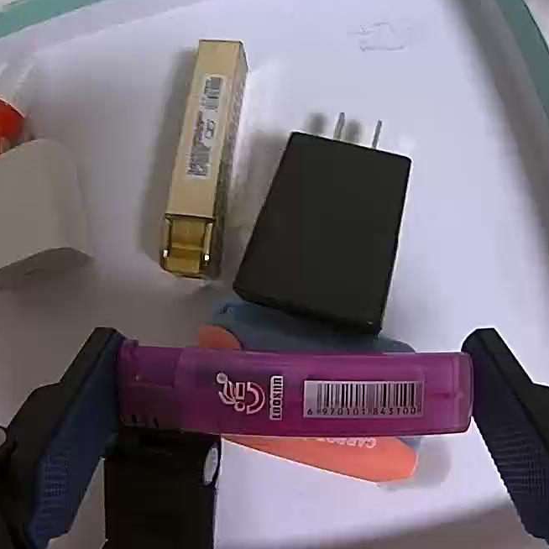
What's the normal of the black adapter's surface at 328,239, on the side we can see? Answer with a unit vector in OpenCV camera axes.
[-0.10, -0.24, -0.97]
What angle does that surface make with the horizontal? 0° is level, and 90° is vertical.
5 degrees
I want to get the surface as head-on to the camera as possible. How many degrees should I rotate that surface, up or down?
turn it 18 degrees down
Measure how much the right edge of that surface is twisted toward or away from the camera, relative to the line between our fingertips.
4 degrees toward the camera
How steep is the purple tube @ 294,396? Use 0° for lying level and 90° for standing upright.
4 degrees
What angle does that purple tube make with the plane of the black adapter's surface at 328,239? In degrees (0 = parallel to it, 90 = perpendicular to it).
2 degrees
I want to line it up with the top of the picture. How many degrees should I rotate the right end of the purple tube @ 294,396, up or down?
turn it 1 degree up
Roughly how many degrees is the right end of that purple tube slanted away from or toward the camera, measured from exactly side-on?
2 degrees toward the camera
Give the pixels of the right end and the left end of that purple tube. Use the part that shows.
472,391 and 116,385
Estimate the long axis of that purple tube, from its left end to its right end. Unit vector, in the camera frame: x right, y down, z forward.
[1.00, 0.01, -0.07]
